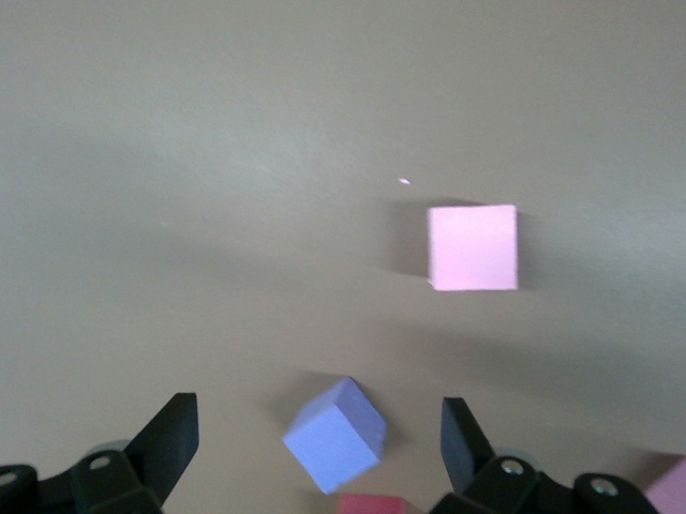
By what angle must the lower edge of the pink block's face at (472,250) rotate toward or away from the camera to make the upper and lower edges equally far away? turn it 5° toward the camera
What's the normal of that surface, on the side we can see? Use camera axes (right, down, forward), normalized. (-0.15, 0.11, -0.98)
